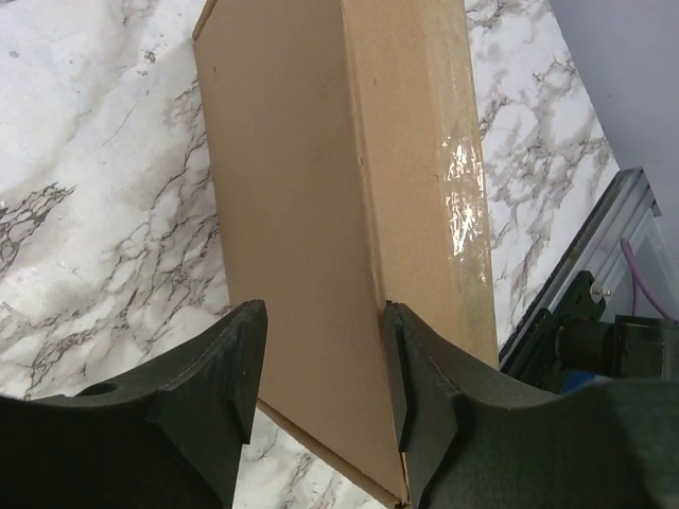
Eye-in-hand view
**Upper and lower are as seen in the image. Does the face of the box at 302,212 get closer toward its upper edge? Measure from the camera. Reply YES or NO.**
YES

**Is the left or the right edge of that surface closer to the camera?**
The right edge

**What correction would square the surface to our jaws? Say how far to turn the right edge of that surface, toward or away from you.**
Turn it 56 degrees away from me

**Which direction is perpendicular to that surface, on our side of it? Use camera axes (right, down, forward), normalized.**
(-0.84, 0.13, -0.53)

